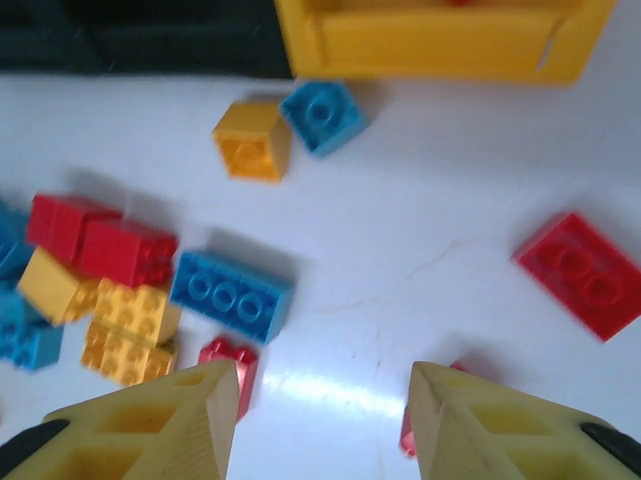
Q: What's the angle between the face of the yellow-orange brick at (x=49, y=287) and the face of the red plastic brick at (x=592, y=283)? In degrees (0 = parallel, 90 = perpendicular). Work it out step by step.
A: Normal (right, down, forward): x=-0.27, y=0.07, z=-0.96
Other normal: x=-0.33, y=0.05, z=-0.94
Result: 3°
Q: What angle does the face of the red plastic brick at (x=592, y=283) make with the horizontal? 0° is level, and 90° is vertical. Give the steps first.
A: Normal (right, down, forward): x=-0.33, y=0.05, z=-0.94
Up: x=-0.28, y=0.07, z=-0.96
Result: 3°
